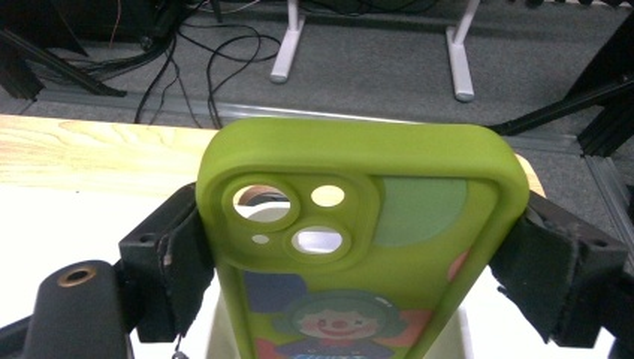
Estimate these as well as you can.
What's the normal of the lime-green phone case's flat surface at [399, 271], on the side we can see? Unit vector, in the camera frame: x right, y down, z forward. x=0.00, y=0.61, z=-0.80
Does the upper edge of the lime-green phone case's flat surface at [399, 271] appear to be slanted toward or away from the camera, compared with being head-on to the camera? toward
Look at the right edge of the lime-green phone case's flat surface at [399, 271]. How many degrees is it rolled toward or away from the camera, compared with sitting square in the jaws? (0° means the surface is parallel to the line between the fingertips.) 0°
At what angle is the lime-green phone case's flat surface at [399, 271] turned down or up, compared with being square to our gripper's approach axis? 19° down
